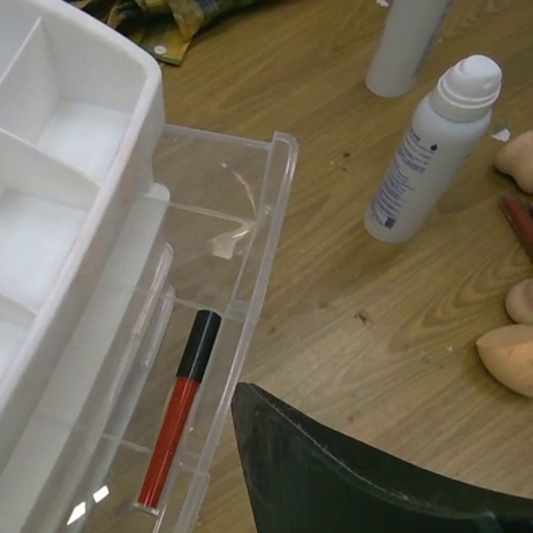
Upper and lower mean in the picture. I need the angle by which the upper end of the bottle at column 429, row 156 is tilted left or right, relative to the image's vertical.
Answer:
31° right
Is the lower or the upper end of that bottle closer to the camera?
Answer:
upper
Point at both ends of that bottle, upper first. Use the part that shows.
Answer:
column 489, row 57 and column 380, row 240
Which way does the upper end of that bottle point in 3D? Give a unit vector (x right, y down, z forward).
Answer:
(0.15, -0.55, -0.82)
